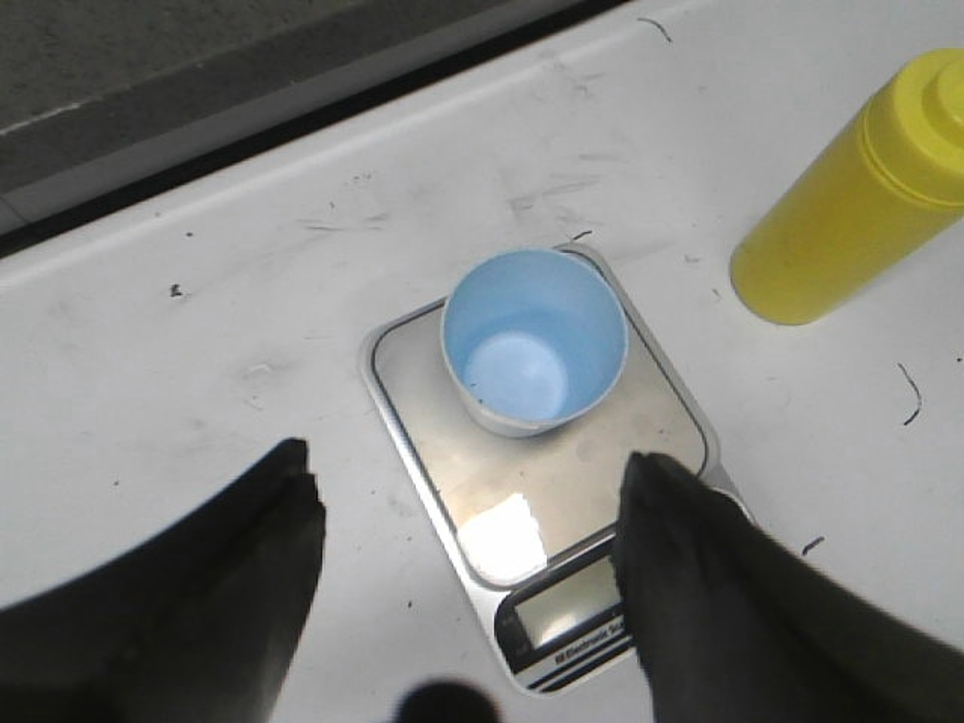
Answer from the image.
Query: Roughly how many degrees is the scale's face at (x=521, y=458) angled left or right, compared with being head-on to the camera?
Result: right by 7 degrees
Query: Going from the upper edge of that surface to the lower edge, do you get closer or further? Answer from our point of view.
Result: closer
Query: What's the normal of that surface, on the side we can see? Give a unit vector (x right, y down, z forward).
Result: (0.07, -0.27, -0.96)
